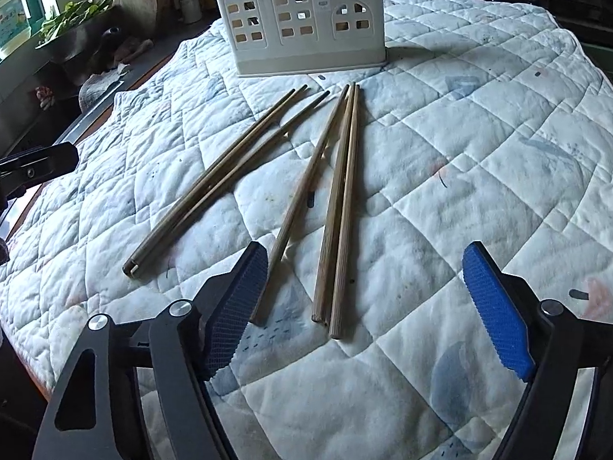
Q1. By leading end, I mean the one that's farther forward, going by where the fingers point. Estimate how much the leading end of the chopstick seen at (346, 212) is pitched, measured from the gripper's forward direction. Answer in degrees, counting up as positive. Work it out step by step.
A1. Ends: upper (358, 85); lower (335, 339)
Axis, lower to upper (right, down, forward): (0.15, -0.83, 0.54)
Fingers: (0.16, -0.45, 0.88)
Result: 29

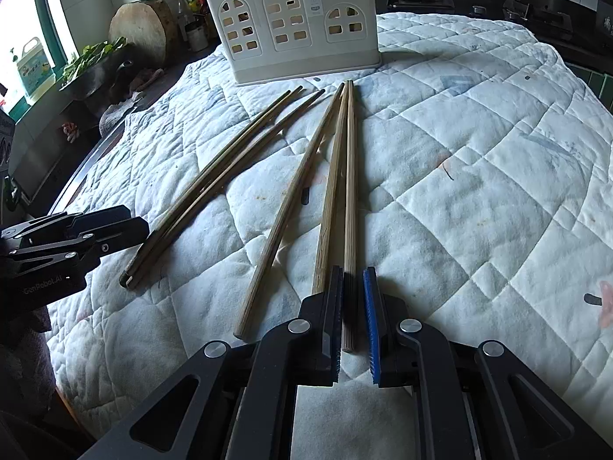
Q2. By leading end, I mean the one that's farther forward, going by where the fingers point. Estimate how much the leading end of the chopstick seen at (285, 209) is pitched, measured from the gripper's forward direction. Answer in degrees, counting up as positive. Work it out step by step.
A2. Ends: upper (342, 85); lower (238, 338)
Axis, lower to upper (right, down, forward): (0.28, -0.82, 0.50)
Fingers: (0.15, -0.34, 0.93)
Result: 38

